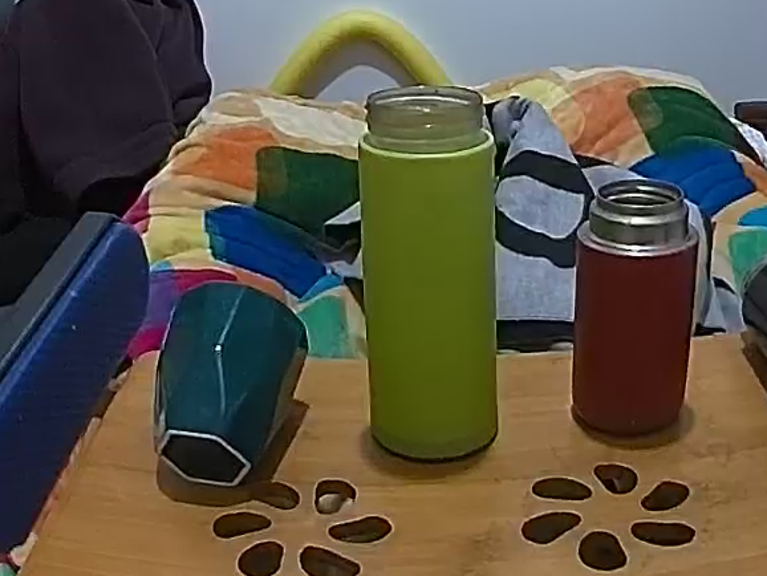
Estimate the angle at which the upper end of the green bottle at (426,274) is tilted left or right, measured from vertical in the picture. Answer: 1 deg right
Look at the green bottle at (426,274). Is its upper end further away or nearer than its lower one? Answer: Nearer
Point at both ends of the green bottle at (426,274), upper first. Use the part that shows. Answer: (430,88) and (425,459)
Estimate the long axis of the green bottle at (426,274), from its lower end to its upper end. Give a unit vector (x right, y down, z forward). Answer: x=0.01, y=-0.91, z=-0.42
